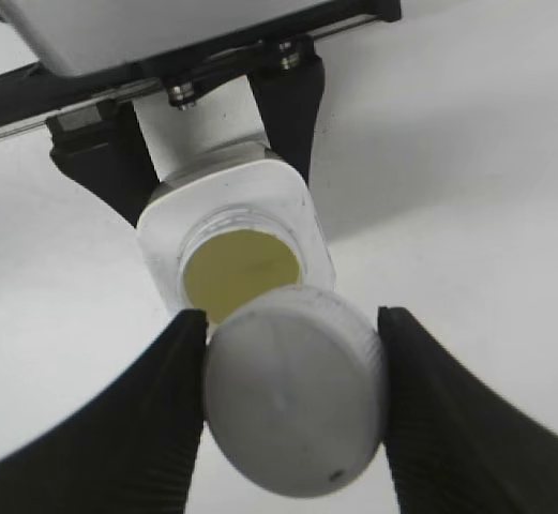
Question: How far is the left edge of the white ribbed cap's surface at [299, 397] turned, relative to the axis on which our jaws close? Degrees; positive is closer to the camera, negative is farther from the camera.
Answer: -12

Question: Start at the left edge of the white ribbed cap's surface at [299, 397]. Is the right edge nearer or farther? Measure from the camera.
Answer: Nearer

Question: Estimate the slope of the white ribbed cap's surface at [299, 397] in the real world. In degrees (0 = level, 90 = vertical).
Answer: 15 degrees

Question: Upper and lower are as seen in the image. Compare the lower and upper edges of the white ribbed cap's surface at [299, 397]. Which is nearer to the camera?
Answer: Upper

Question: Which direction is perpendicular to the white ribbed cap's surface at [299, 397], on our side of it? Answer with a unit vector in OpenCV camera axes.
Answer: (-0.22, 0.16, -0.96)

